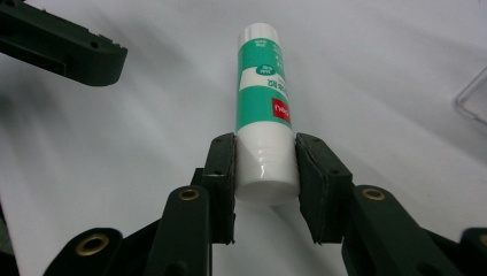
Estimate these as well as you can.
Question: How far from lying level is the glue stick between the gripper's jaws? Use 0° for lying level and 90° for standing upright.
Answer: 6°

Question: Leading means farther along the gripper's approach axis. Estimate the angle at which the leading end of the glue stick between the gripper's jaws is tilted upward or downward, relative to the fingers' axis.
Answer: 35° up

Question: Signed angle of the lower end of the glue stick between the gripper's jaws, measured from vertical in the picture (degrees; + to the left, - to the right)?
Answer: -5

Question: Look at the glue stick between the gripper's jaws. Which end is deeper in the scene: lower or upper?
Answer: upper

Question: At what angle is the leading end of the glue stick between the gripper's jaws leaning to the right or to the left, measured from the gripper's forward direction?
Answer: 1° left

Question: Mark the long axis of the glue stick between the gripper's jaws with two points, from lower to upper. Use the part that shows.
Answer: x=271, y=204 and x=255, y=23

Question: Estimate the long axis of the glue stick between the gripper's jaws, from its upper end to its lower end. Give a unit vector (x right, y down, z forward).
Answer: [0.02, 0.80, -0.60]

